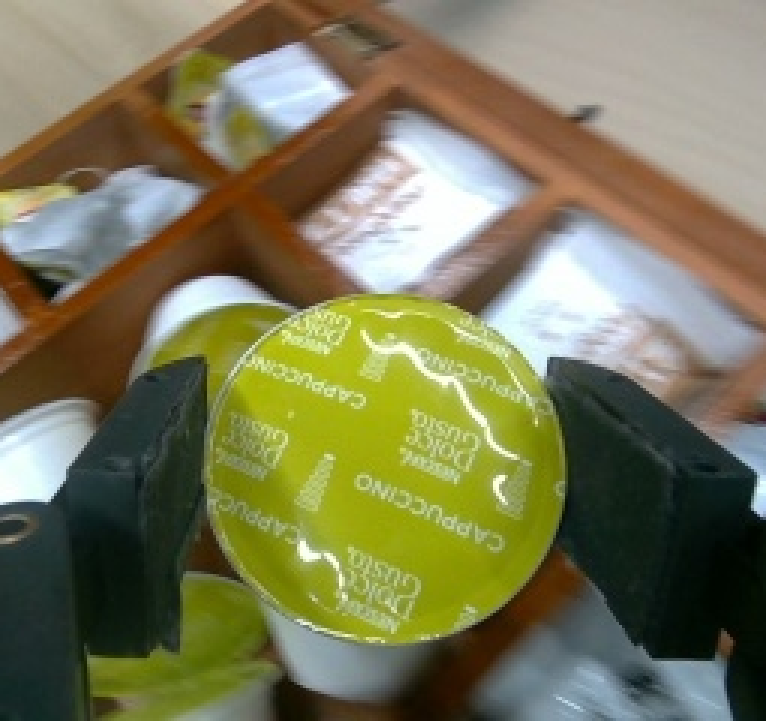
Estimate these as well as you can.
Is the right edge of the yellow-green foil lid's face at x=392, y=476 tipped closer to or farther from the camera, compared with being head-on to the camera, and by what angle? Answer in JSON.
{"direction": "farther", "degrees": 3}

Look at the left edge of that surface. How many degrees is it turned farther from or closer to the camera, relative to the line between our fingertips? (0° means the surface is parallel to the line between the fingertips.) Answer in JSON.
{"direction": "farther", "degrees": 4}

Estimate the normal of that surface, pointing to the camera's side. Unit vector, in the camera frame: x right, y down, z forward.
x=0.04, y=-0.16, z=-0.99

